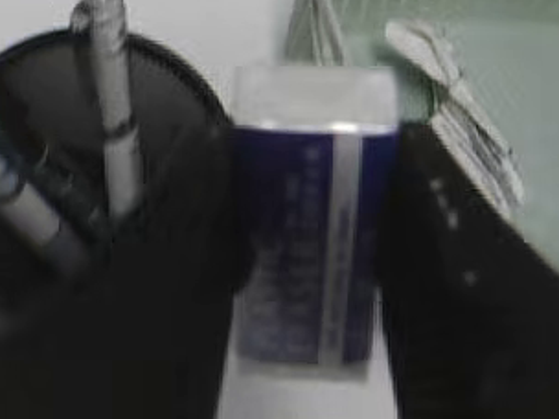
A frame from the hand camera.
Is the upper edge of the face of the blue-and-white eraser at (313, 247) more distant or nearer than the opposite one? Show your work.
Normal (right, down, forward): [-0.05, 0.74, -0.67]
Result: nearer
